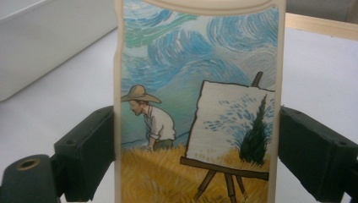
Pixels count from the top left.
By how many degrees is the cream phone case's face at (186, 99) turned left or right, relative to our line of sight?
0 degrees

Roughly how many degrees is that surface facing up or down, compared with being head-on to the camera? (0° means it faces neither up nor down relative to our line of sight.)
4 degrees down

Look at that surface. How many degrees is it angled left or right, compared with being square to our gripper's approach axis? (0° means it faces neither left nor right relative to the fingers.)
2 degrees left

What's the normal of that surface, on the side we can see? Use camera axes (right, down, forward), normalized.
[-0.03, 0.08, -1.00]

